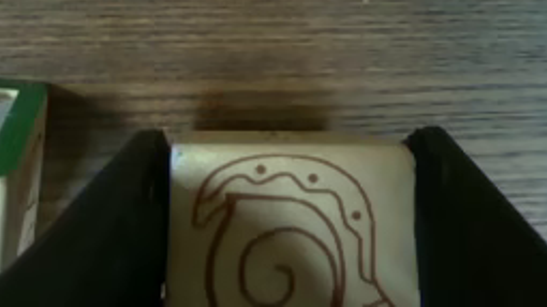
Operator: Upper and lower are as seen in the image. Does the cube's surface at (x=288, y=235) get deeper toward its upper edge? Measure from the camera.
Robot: No.
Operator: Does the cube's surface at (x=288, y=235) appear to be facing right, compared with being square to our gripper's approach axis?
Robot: Yes.
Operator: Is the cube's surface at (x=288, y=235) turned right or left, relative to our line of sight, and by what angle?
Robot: Right by 8°.
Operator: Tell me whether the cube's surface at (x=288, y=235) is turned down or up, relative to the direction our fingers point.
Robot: Up.
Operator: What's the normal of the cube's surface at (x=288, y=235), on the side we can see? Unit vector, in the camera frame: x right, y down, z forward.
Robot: (0.11, 0.31, -0.95)
